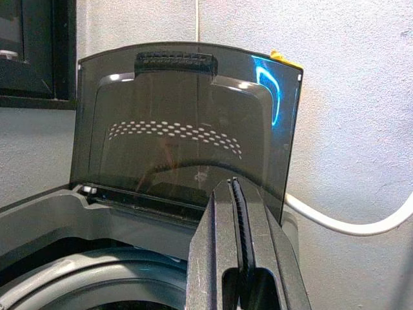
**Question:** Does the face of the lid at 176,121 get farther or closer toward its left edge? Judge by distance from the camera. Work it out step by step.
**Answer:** Normal (right, down, forward): x=-0.32, y=0.21, z=-0.93
Result: Farther

